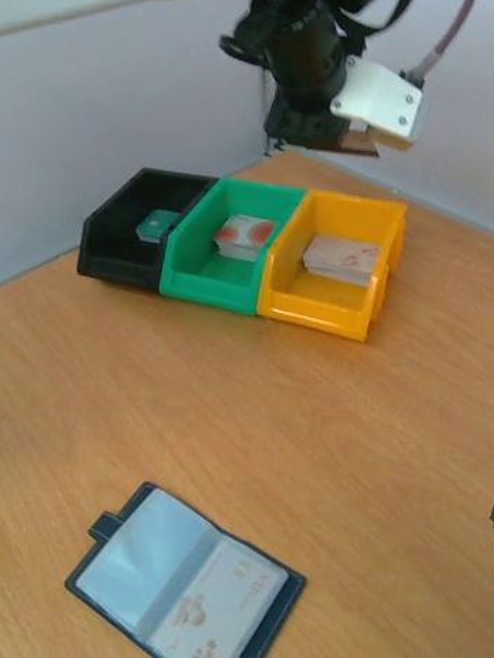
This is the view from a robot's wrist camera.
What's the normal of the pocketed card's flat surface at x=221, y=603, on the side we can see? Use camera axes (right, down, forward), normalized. x=-0.12, y=-0.75, z=-0.65
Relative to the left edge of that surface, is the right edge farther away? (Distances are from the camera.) No.
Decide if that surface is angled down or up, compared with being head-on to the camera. Up.
